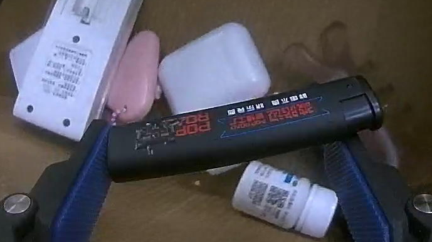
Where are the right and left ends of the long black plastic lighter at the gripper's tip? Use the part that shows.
(379, 98) and (98, 161)
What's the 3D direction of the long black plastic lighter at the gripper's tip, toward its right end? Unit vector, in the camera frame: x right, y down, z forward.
[0.98, -0.21, -0.03]
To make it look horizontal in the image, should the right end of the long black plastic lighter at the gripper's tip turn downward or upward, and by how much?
turn it down by 13 degrees
